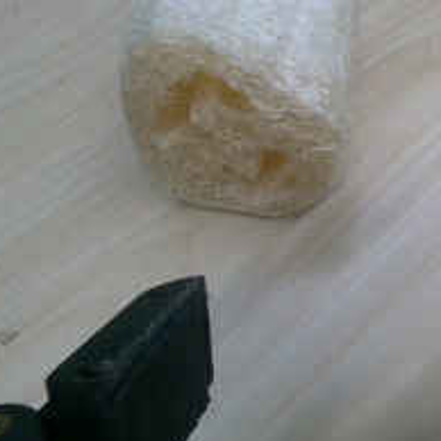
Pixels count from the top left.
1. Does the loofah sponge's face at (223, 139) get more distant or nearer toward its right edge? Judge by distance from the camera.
Nearer
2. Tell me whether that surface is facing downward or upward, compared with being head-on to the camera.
Downward
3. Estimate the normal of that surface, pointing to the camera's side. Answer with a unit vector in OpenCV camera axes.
x=-0.28, y=0.82, z=-0.49
